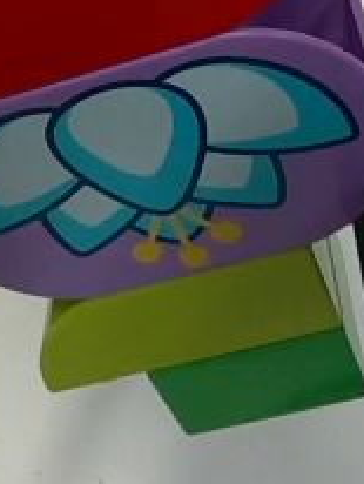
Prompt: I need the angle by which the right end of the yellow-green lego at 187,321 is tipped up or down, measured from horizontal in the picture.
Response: up by 13 degrees

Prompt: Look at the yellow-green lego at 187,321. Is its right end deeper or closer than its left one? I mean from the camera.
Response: closer

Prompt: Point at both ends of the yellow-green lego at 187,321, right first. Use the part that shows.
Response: 331,287 and 39,355

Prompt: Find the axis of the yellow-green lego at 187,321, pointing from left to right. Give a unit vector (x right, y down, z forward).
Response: (0.96, -0.22, -0.17)

